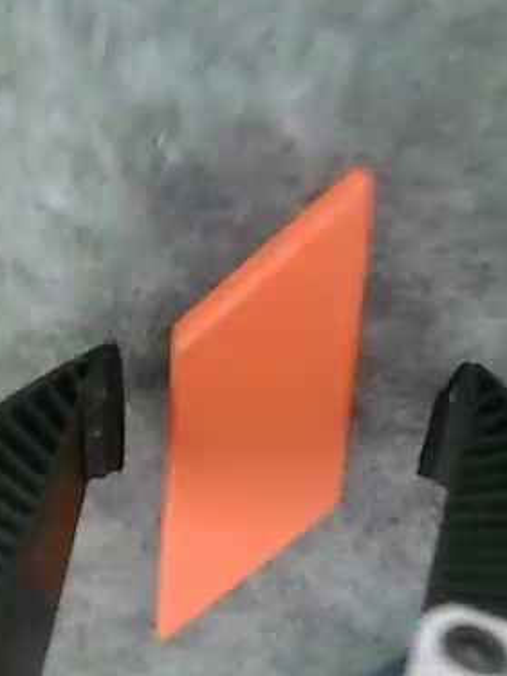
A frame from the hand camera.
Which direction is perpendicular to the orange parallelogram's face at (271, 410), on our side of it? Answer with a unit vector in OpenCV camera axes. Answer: x=0.12, y=0.35, z=-0.93
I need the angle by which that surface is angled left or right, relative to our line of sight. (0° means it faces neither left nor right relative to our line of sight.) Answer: right by 9°
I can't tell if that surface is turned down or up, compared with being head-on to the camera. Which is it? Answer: down
